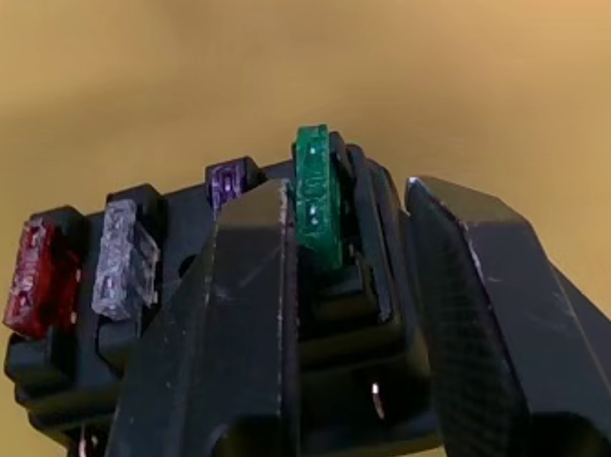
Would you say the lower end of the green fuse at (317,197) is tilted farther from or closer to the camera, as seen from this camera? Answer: Closer.
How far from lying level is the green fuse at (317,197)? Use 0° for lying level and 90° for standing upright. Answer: 12 degrees.
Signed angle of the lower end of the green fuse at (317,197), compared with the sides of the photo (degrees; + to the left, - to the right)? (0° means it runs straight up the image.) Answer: -5
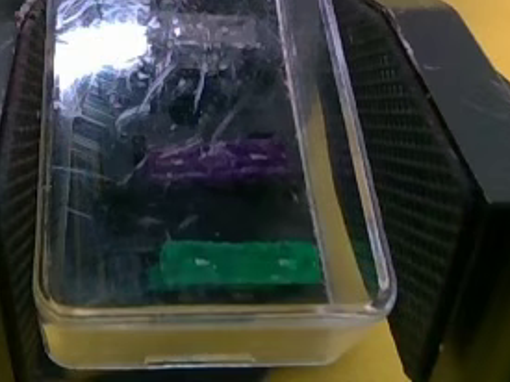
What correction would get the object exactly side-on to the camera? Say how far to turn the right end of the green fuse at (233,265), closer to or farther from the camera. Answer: Turn it closer to the camera by 6 degrees.
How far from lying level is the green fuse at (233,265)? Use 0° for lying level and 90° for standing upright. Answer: 7 degrees.
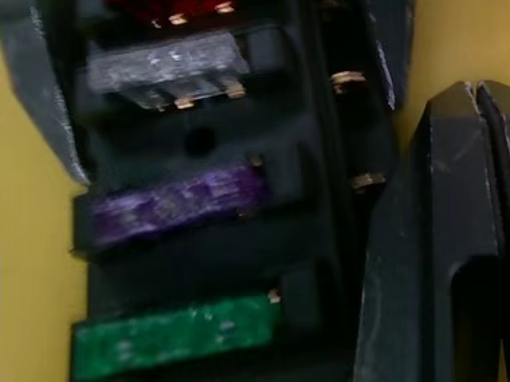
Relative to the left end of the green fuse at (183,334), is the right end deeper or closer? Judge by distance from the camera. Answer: Closer.
